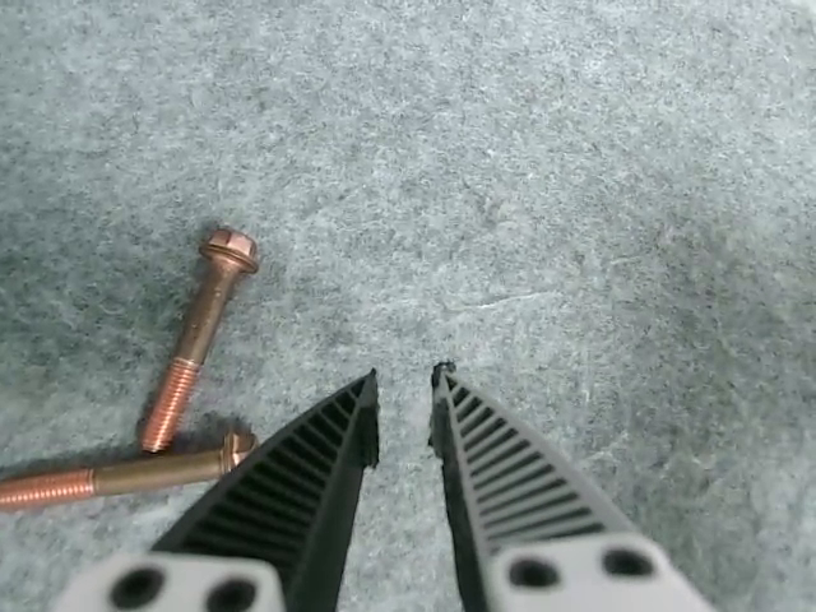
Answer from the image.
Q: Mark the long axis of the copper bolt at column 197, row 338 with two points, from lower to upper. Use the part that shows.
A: column 151, row 451 and column 240, row 233
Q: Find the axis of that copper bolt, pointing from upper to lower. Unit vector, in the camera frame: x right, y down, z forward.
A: x=-0.29, y=0.92, z=-0.26
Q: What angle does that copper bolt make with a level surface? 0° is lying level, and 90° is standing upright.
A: 5°.
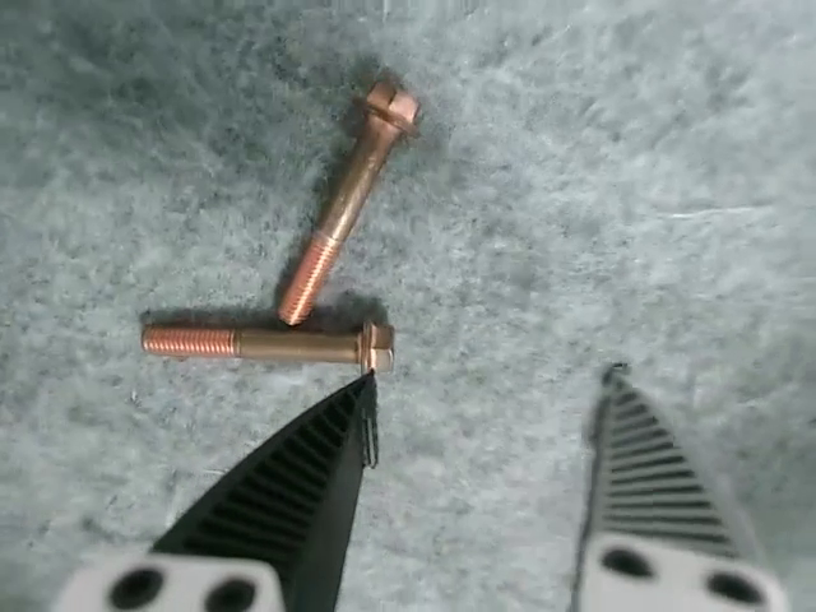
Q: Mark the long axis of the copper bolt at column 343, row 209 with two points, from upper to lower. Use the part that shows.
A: column 402, row 90 and column 287, row 323
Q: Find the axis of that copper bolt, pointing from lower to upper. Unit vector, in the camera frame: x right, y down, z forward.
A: x=0.47, y=-0.86, z=-0.20
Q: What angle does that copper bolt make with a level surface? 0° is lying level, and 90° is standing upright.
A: 4°.
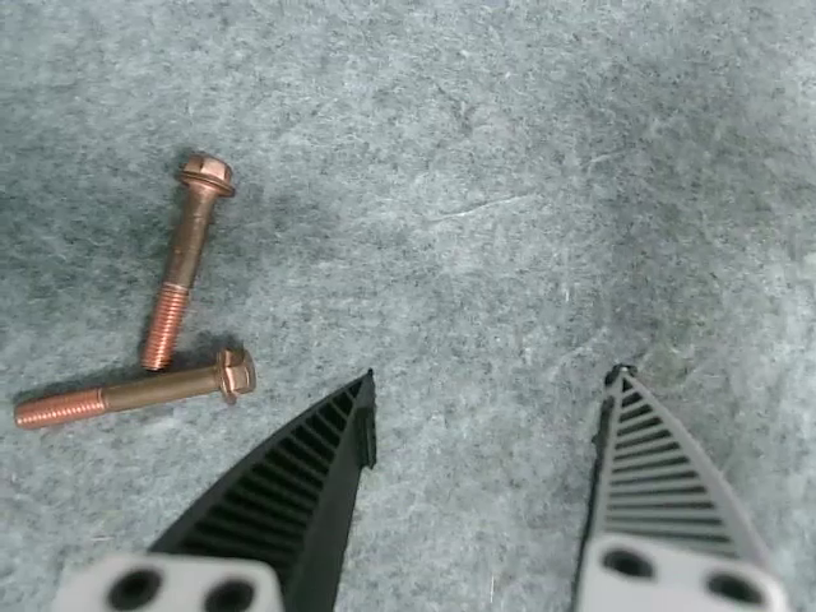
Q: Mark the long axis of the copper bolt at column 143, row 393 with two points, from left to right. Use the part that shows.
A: column 15, row 418 and column 254, row 372
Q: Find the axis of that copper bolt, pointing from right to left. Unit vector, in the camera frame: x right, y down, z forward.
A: x=-0.98, y=0.18, z=-0.08
